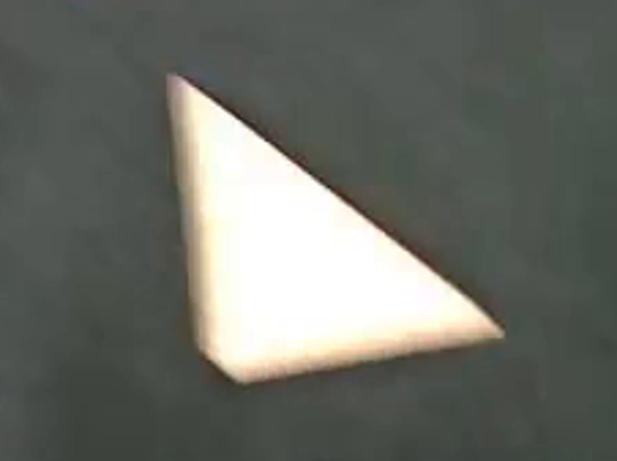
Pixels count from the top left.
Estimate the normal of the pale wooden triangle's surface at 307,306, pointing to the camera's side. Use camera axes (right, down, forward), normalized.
(0.38, 0.23, -0.90)
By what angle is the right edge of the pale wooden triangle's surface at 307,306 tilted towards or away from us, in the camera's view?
23° away
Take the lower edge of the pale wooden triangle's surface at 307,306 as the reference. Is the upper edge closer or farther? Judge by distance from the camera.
Closer
